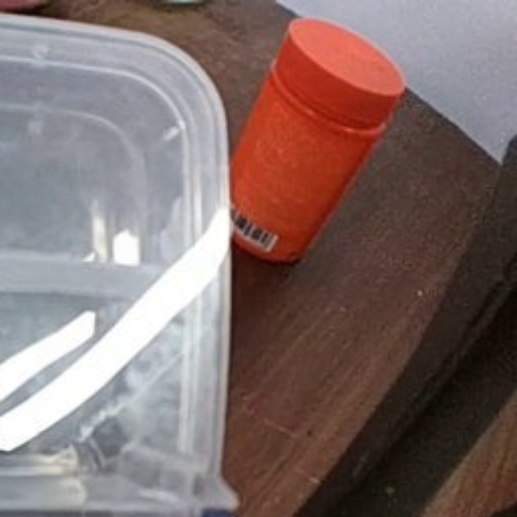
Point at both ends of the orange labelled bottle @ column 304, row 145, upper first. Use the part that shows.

column 351, row 32 and column 254, row 254

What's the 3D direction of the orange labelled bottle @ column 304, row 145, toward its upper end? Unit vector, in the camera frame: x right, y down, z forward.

(0.36, -0.68, -0.64)

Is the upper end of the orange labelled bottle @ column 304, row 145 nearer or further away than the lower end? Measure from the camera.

Nearer

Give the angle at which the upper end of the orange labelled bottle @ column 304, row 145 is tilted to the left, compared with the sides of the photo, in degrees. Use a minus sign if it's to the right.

-23

